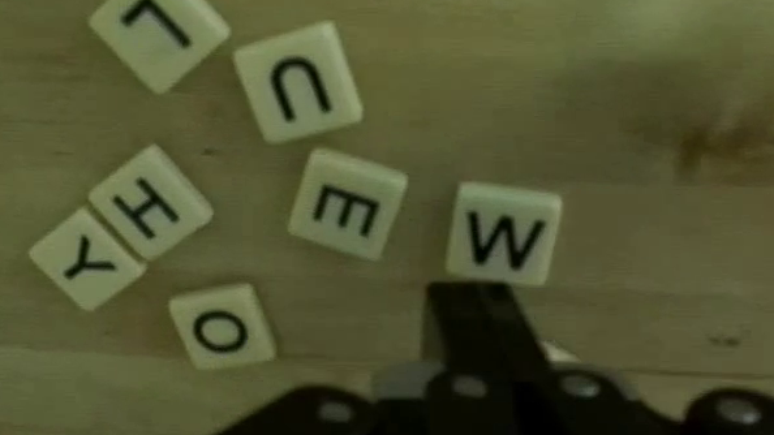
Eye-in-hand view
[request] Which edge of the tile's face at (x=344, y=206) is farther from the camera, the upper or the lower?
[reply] Lower
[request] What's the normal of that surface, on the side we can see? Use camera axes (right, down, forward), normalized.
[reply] (-0.10, 0.47, -0.88)
